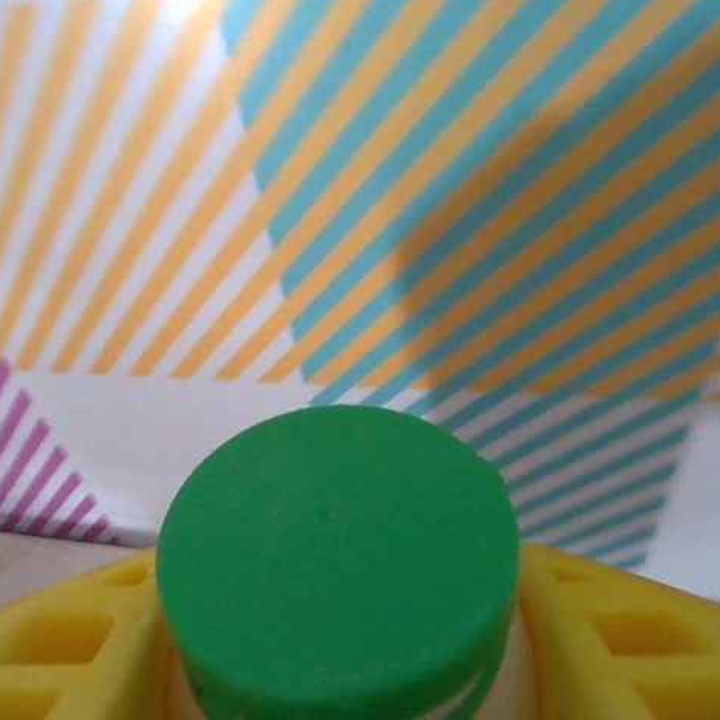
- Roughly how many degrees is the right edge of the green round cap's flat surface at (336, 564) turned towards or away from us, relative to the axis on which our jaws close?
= 1° towards.
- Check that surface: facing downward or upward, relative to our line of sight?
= Up.
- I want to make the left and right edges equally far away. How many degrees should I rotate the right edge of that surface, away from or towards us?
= Turn it 2° away from us.
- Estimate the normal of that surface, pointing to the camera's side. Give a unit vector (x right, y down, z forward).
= (-0.01, -0.78, -0.63)
